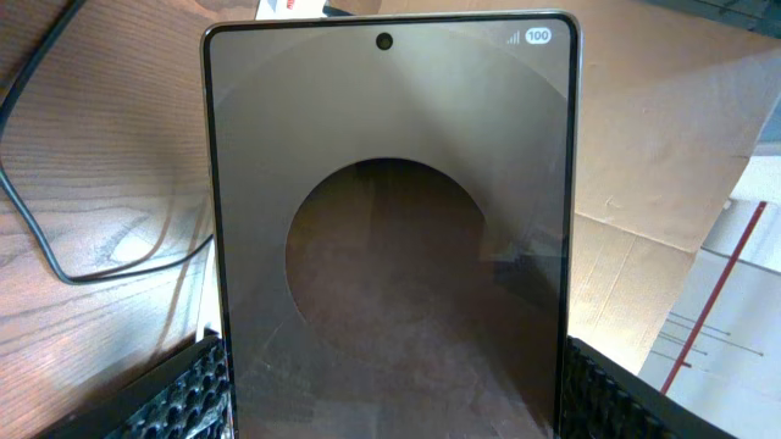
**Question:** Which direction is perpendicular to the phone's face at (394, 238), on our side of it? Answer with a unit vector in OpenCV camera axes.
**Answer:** (-0.04, 0.15, -0.99)

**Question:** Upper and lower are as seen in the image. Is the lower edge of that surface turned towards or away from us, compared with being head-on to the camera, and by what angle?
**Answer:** Away by 11 degrees

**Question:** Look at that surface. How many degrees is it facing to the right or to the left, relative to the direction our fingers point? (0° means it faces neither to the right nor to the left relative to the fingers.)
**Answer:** Left by 2 degrees

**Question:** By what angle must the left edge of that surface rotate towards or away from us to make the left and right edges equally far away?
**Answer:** Turn it towards us by 2 degrees

